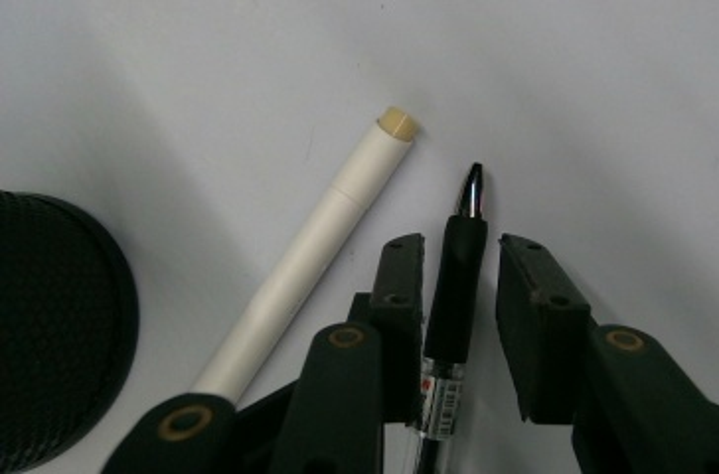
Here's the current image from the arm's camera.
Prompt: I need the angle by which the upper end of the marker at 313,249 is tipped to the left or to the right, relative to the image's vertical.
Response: To the right by 35°

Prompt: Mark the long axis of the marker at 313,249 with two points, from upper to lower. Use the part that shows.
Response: 407,114 and 209,401

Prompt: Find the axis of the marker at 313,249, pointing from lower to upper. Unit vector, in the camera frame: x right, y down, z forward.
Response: x=0.56, y=-0.83, z=-0.01

